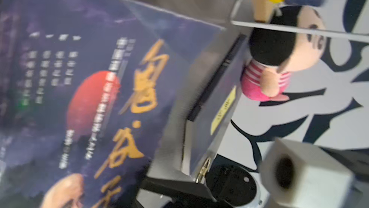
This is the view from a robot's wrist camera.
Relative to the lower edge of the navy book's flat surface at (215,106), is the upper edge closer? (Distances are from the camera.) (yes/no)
yes

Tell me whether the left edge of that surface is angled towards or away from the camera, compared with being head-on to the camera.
towards the camera

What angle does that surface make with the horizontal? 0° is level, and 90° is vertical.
3 degrees

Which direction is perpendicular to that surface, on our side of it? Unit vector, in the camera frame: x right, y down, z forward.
(0.92, 0.31, -0.25)

